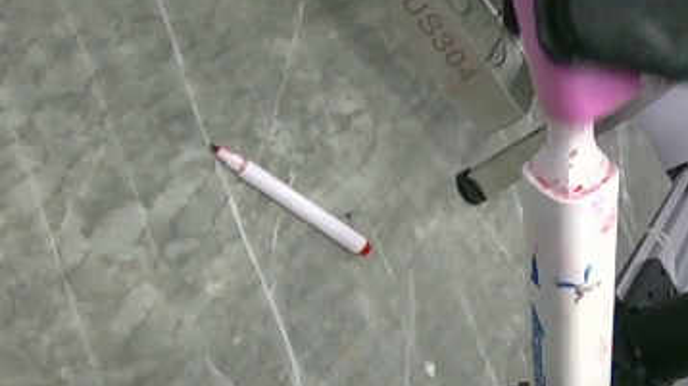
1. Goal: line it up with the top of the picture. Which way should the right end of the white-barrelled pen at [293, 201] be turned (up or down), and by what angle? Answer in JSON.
{"turn": "up", "degrees": 34}
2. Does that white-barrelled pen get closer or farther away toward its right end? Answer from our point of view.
farther away
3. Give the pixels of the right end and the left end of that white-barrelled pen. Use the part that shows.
[369, 252] and [211, 146]
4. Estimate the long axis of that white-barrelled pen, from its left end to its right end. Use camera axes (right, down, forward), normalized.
[0.76, 0.55, 0.34]
